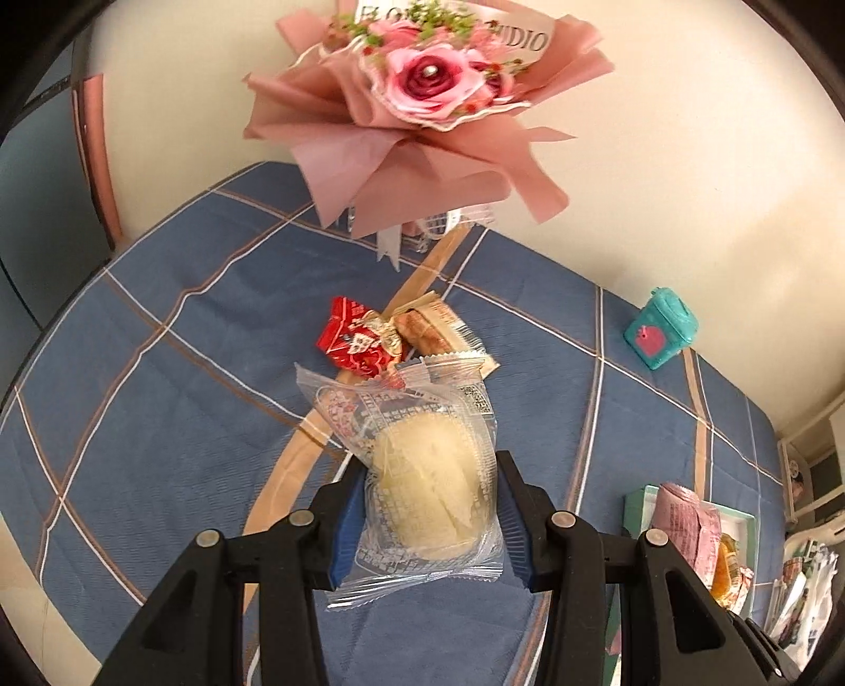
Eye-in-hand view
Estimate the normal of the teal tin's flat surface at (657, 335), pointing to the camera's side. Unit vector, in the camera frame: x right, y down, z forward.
[-0.79, 0.39, -0.47]

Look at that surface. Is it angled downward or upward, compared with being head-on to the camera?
Down

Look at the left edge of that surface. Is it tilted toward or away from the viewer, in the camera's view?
Away

